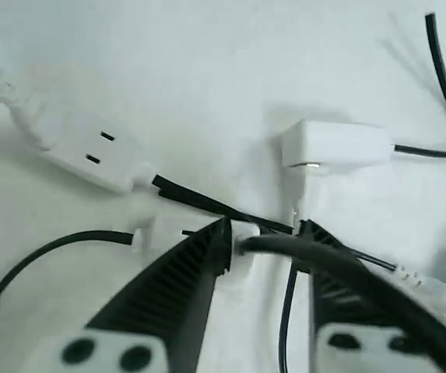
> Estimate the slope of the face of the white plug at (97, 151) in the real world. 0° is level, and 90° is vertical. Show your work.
Normal (right, down, forward): [0.23, -0.22, -0.95]
Up: [0.11, -0.19, -0.98]
Result: 8°
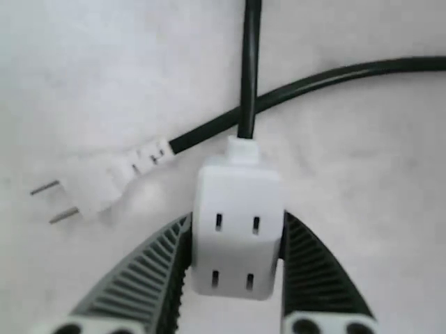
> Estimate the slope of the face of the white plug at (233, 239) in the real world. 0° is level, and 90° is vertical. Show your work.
Normal (right, down, forward): [-0.10, 0.18, -0.98]
Up: [-0.04, 0.35, -0.93]
Result: 11°
